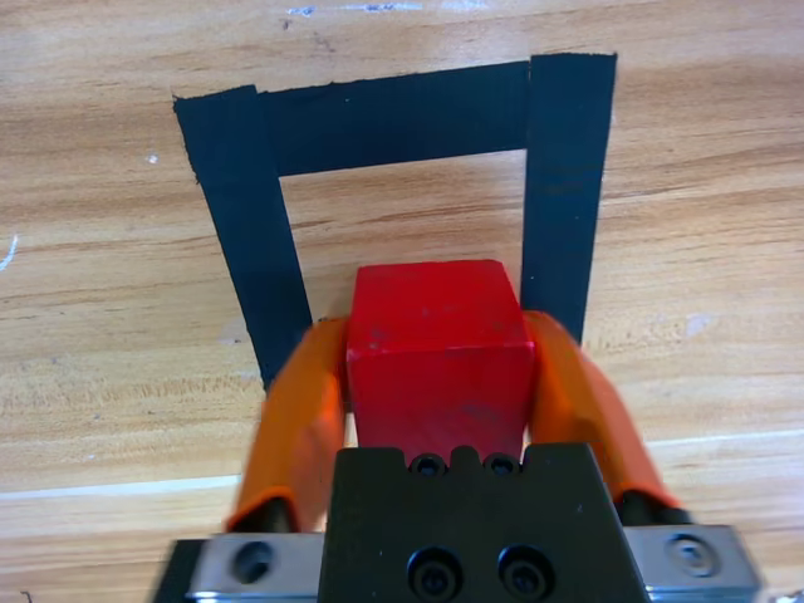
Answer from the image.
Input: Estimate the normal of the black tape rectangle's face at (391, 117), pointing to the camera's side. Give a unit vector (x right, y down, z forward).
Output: [0.02, 0.52, -0.85]
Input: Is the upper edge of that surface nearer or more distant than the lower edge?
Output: nearer
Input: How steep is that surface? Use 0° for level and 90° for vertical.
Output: 0 degrees
